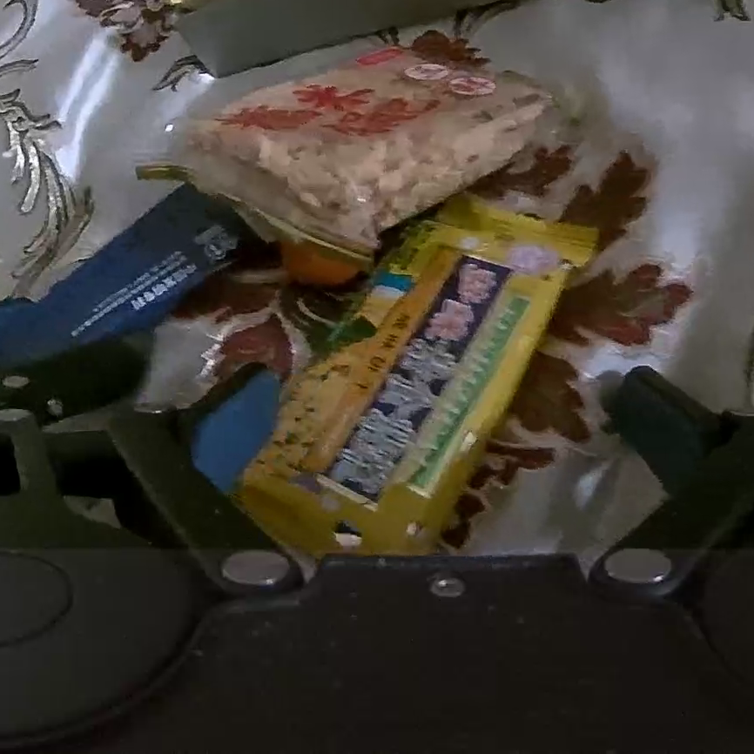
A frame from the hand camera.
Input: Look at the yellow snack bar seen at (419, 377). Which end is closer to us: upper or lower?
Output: lower
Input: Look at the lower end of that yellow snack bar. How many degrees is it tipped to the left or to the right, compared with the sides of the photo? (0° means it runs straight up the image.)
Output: 31° left
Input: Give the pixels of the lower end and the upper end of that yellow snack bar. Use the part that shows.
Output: (305, 560) and (530, 190)
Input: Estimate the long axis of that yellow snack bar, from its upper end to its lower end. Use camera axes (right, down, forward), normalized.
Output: [-0.52, 0.81, -0.27]
